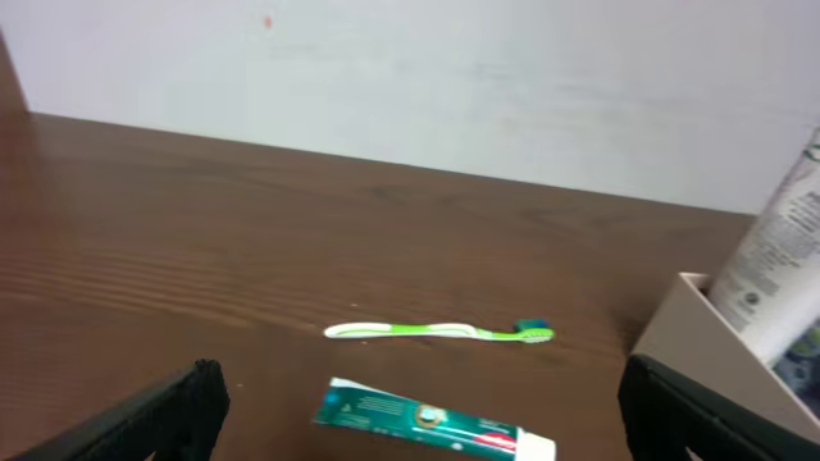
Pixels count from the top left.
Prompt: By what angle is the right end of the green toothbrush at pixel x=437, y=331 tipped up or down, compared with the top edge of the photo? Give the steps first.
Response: Ends: right x=554, y=333; left x=324, y=328
Result: down by 1 degree

